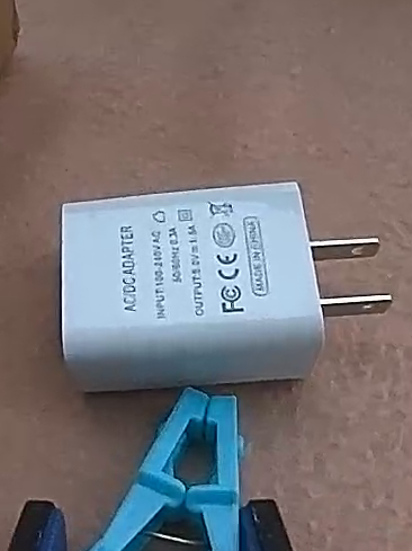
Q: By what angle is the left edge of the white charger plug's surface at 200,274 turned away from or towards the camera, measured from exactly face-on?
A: 0°
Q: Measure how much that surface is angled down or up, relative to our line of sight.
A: up by 27°
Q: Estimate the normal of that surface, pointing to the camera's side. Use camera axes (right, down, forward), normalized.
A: x=0.00, y=-0.46, z=-0.89
